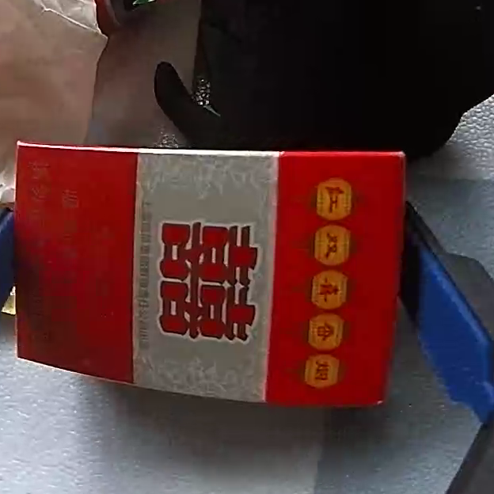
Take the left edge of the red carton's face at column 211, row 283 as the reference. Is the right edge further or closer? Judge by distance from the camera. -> closer
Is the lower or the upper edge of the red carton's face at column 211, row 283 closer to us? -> upper
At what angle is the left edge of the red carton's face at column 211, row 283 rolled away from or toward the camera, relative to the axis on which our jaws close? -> away by 13°
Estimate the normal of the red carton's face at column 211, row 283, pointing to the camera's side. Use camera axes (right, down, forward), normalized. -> x=-0.14, y=0.16, z=-0.98
